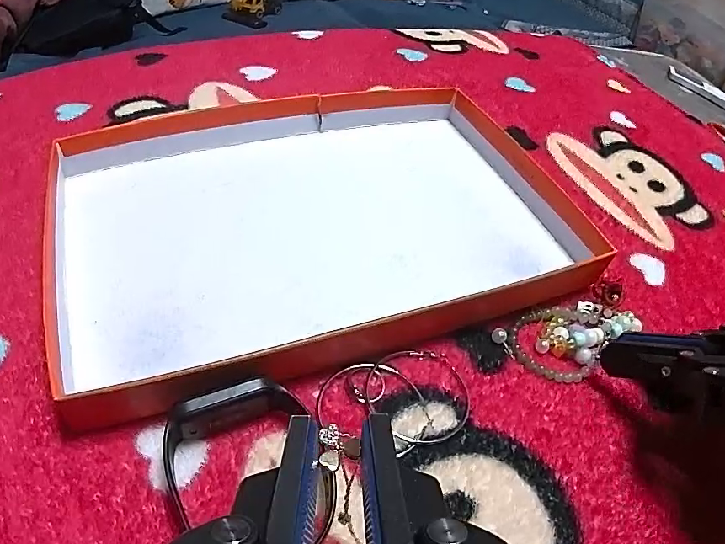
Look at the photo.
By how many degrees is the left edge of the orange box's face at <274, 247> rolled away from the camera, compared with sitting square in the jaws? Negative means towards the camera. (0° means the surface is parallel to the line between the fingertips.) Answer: -6
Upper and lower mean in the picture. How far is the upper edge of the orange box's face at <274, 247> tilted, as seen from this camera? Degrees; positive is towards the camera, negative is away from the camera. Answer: -45
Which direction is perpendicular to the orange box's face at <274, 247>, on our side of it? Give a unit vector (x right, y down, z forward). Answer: x=0.15, y=-0.67, z=-0.73
